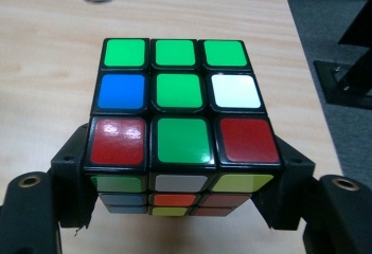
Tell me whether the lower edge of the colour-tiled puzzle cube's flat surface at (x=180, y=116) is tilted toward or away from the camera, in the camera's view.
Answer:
toward the camera
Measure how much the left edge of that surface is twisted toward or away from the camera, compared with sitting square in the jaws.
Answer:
away from the camera by 1 degree
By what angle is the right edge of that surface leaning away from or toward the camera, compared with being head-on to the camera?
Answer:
away from the camera by 7 degrees
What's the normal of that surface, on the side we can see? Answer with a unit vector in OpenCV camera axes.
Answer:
[0.13, -0.49, -0.86]
